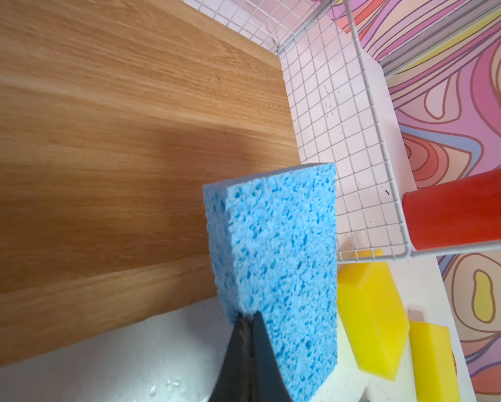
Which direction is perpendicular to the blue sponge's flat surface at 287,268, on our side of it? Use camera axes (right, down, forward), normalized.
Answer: x=0.63, y=0.10, z=-0.77
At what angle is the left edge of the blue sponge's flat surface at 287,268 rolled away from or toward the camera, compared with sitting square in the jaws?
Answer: toward by 38 degrees
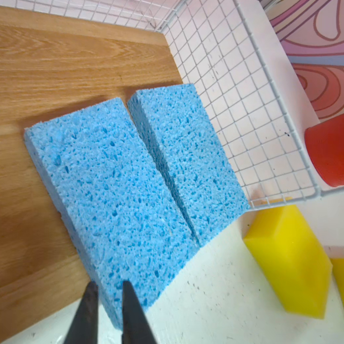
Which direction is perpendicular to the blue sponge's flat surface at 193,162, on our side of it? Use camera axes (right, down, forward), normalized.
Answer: x=0.69, y=-0.29, z=-0.66
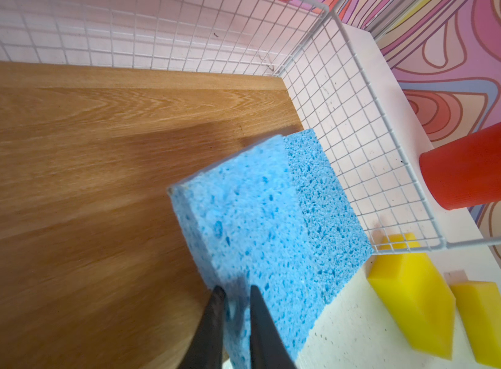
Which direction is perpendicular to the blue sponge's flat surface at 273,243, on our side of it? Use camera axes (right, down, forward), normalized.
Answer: x=0.70, y=-0.28, z=-0.65
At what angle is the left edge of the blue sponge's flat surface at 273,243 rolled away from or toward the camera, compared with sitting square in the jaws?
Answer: toward by 40 degrees
